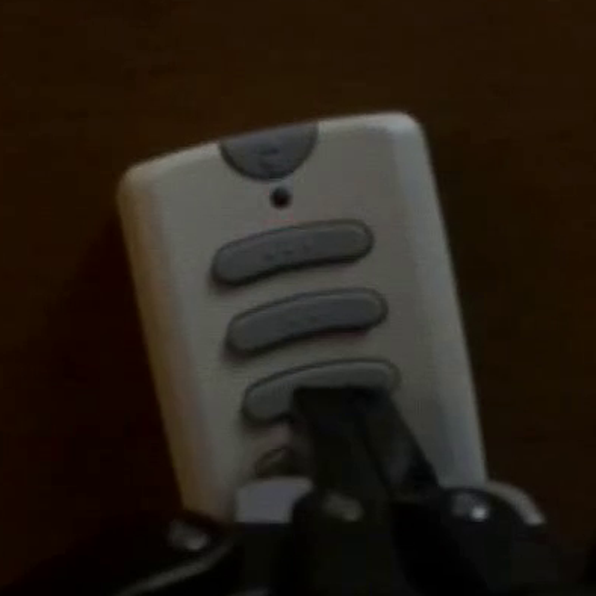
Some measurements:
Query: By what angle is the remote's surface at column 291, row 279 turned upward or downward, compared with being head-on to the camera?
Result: upward by 5 deg
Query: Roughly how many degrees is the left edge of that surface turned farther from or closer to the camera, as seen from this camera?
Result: closer to the camera by 7 deg
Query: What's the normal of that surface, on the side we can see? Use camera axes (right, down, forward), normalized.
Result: x=0.13, y=-0.07, z=-0.99
